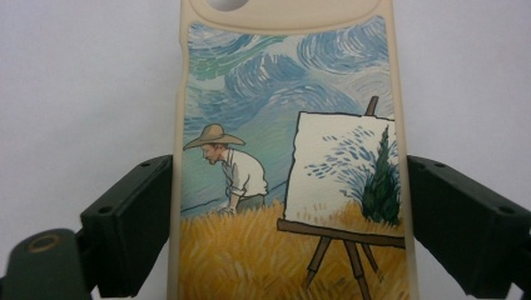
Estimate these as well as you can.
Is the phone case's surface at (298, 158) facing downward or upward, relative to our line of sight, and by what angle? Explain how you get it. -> Normal (right, down, forward): x=0.00, y=-0.18, z=-0.98
Result: 9 deg upward.
